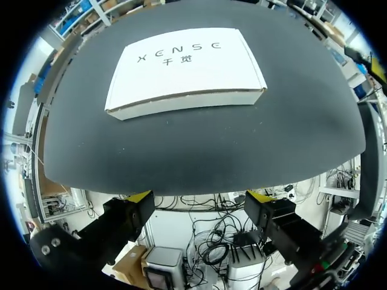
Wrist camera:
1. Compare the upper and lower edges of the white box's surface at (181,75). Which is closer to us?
Lower
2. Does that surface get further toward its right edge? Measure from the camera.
No
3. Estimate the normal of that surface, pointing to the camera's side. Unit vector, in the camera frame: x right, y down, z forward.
[-0.08, -0.15, -0.99]
